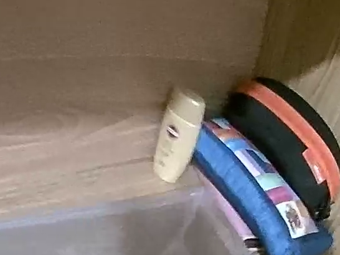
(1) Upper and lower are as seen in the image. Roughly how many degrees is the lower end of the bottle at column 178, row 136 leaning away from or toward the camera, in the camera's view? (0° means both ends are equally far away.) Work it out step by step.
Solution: Ends: lower column 165, row 181; upper column 189, row 90
Axis, upper to lower (right, down, forward): (-0.25, 0.86, 0.45)
Result: 28° away from the camera.
